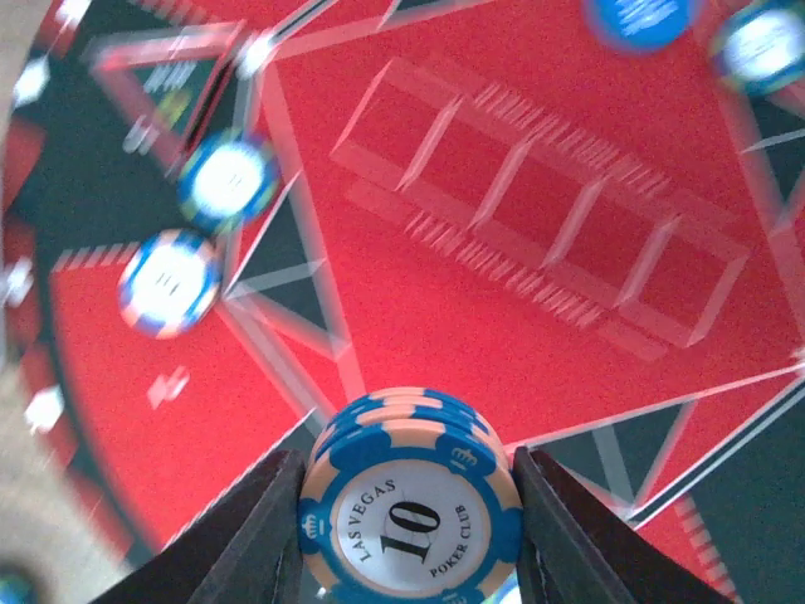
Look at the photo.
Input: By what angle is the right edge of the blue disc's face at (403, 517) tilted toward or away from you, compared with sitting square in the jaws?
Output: 0°
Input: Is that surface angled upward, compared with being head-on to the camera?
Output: no
